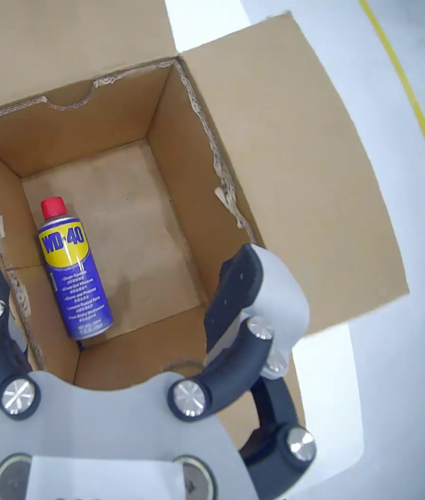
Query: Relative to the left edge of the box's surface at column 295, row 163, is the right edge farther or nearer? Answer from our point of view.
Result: Farther
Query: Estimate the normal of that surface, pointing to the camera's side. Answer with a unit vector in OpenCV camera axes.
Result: (0.25, 0.04, -0.97)
